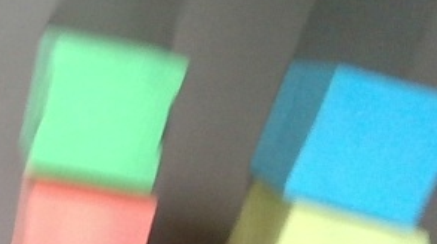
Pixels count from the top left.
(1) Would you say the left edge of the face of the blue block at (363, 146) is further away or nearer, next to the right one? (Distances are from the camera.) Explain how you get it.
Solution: Normal (right, down, forward): (0.23, 0.14, -0.96)
Result: Nearer
